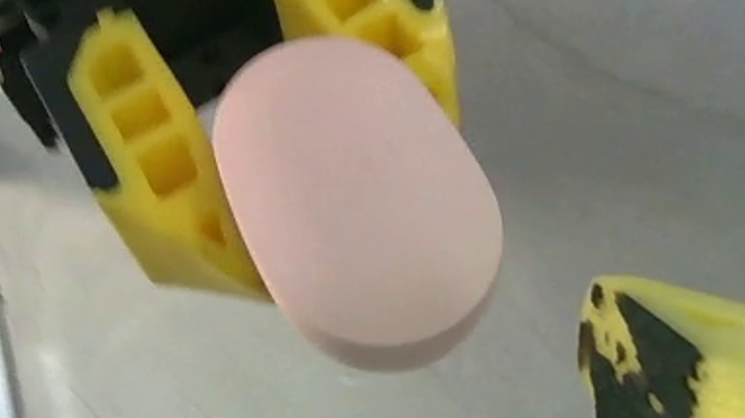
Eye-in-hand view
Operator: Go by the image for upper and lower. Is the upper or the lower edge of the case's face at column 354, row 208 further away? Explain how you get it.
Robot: Normal (right, down, forward): (0.02, -0.33, -0.94)
Result: the upper edge
